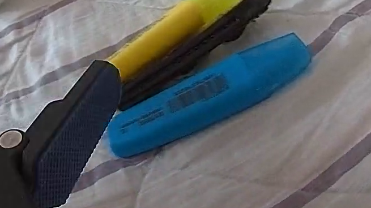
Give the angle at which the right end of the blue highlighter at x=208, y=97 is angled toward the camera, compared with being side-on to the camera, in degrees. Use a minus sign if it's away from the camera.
3
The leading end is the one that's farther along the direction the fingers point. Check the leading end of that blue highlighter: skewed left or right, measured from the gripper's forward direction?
right
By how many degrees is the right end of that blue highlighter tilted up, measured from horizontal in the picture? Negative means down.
27
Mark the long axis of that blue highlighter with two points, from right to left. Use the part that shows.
x=306, y=45 and x=108, y=143
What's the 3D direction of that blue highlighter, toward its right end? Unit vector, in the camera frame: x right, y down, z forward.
[0.89, -0.45, -0.11]
